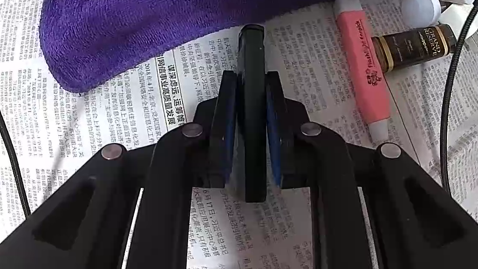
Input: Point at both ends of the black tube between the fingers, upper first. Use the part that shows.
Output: (250, 24) and (256, 202)
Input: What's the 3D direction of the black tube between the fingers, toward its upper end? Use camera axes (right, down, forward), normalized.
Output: [-0.02, -0.99, 0.17]
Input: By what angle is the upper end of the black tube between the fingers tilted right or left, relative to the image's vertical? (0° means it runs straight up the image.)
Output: Left by 2°
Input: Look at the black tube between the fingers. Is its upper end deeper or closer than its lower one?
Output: Deeper
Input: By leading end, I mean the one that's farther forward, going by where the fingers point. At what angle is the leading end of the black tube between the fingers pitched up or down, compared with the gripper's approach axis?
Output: Up by 38°
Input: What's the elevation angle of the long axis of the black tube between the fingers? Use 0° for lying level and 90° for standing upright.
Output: 8°
